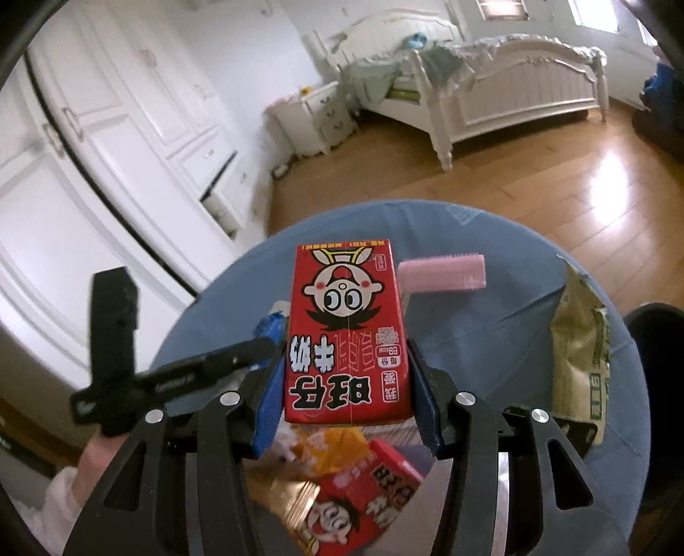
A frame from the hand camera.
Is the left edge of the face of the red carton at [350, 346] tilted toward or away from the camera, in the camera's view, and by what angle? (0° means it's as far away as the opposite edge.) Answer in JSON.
{"direction": "away", "degrees": 3}
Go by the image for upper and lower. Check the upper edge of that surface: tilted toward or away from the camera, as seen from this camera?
away
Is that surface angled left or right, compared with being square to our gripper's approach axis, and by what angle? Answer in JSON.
{"direction": "left", "degrees": 5}
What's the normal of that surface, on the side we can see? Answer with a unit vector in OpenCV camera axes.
x=-0.08, y=-0.47, z=-0.88
